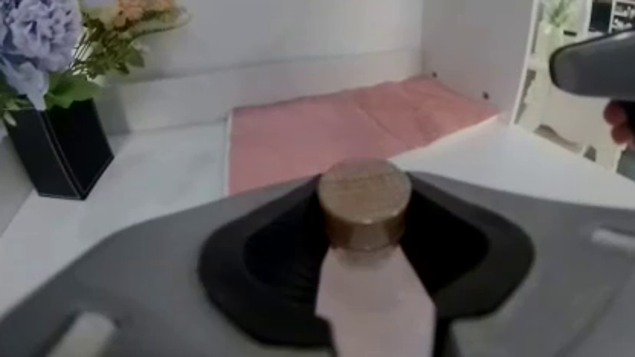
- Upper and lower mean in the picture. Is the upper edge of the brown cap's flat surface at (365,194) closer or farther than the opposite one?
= farther
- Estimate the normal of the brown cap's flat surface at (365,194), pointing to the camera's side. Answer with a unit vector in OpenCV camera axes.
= [-0.04, -0.61, -0.79]
